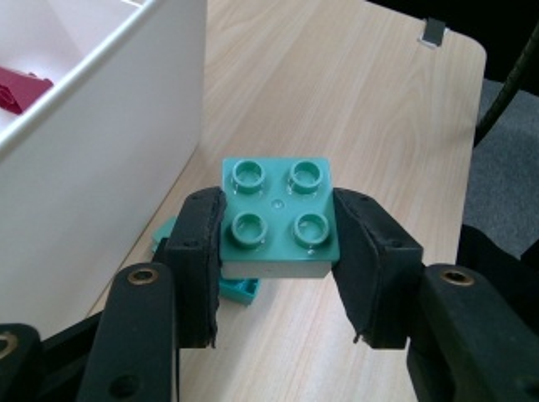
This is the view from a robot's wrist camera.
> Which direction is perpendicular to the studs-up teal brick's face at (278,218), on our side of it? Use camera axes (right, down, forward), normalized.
x=-0.01, y=-0.49, z=-0.87
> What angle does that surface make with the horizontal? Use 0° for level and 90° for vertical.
10 degrees
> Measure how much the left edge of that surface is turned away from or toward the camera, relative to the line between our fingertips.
Away by 4 degrees
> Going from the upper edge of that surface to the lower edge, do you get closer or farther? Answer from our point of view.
Closer
